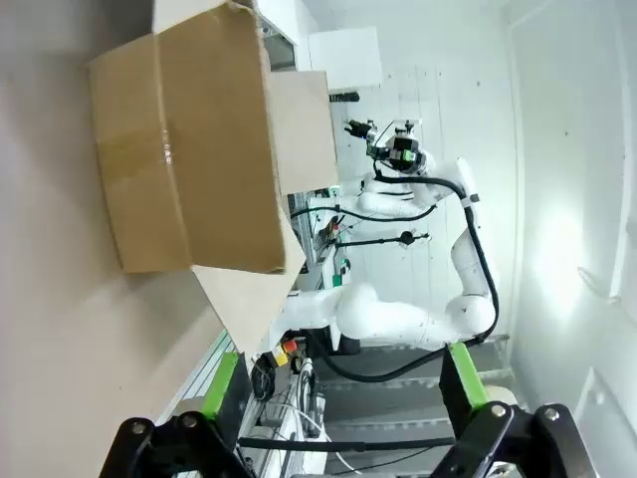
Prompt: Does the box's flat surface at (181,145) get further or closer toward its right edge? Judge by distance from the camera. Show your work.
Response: Normal (right, down, forward): (-0.25, 0.30, -0.92)
Result: closer

